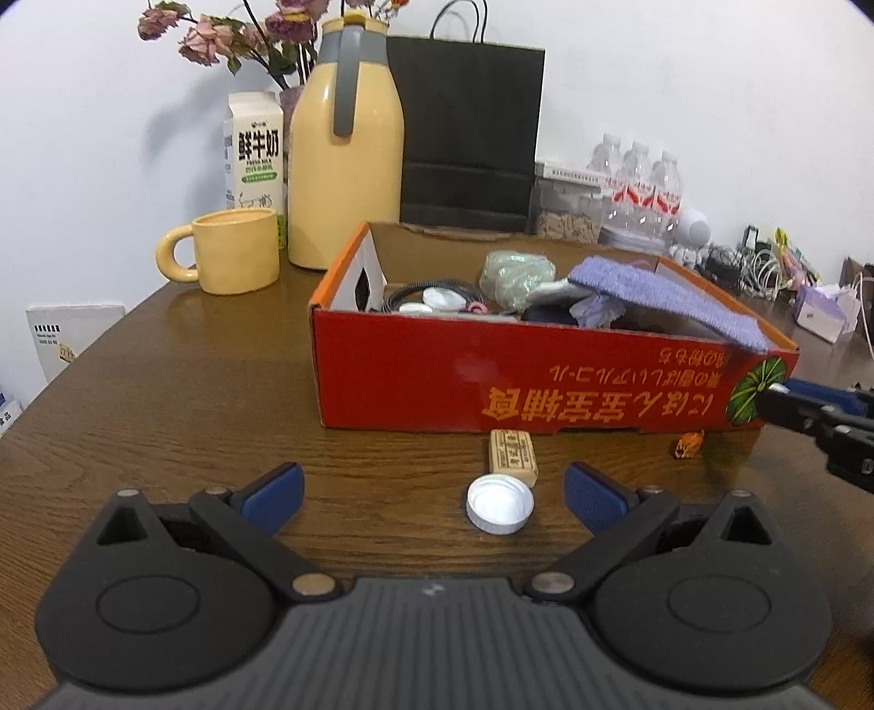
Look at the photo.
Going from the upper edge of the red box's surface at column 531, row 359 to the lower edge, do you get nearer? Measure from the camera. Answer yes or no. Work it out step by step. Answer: Normal (right, down, forward): (0.05, 0.53, -0.85)
Result: no
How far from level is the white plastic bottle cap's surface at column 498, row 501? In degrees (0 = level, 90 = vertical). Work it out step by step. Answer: Normal (right, down, forward): (0.14, -0.86, -0.49)
Up: (0.08, -0.87, -0.48)
Result: 4°
